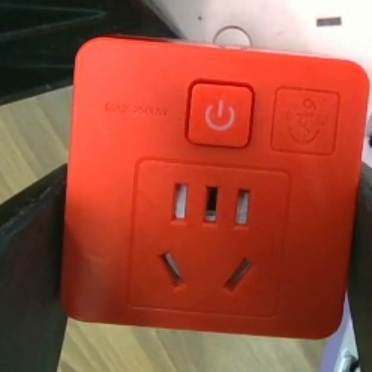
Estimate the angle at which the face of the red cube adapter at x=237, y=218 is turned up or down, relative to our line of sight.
14° down

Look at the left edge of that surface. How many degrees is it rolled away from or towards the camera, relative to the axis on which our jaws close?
0°

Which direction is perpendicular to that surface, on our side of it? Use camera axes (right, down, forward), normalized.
x=-0.08, y=0.19, z=-0.98

